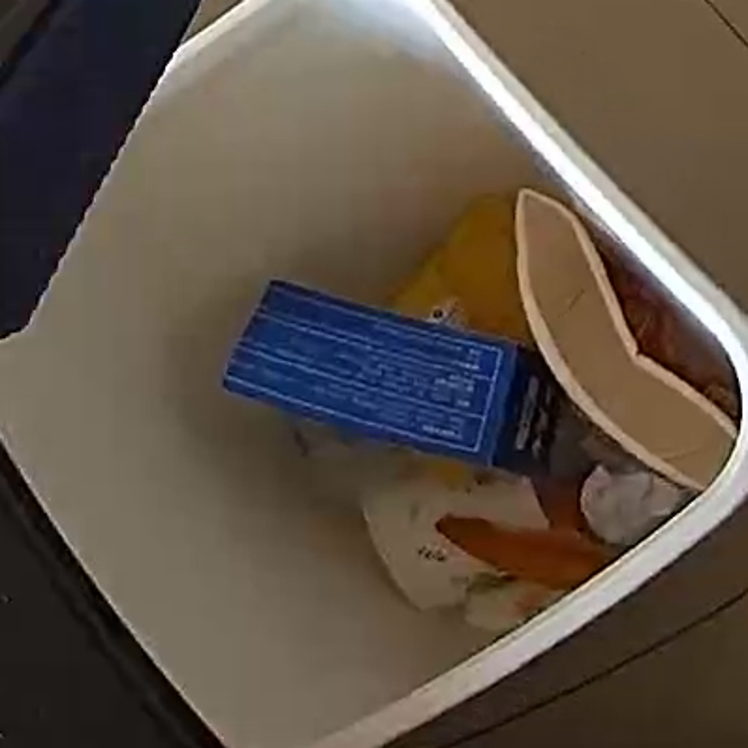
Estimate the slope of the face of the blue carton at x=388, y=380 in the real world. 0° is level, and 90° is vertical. 9 degrees
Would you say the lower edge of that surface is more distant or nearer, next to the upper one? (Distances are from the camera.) nearer
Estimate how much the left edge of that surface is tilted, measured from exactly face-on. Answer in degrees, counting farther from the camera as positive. 15
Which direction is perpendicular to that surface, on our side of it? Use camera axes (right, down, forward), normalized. [-0.26, -0.19, -0.95]
